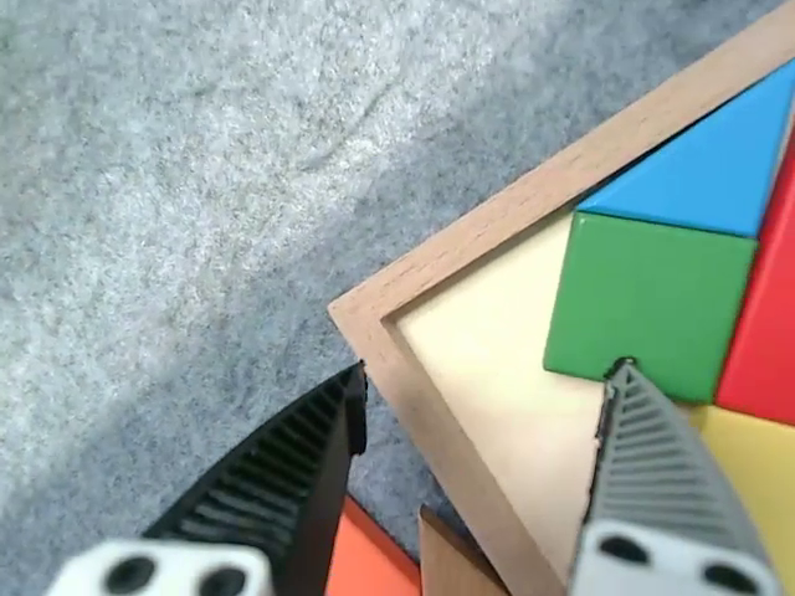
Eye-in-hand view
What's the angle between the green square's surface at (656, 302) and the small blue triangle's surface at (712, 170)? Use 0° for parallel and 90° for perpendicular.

5 degrees.

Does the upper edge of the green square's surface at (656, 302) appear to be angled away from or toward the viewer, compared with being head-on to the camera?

Toward.

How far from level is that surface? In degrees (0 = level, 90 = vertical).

1 degree.

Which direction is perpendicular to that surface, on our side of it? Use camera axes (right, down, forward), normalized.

(-0.21, 0.17, -0.96)

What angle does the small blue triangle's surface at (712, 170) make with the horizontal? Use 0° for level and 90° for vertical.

5 degrees.

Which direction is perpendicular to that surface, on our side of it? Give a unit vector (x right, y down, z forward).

(-0.19, 0.09, -0.98)

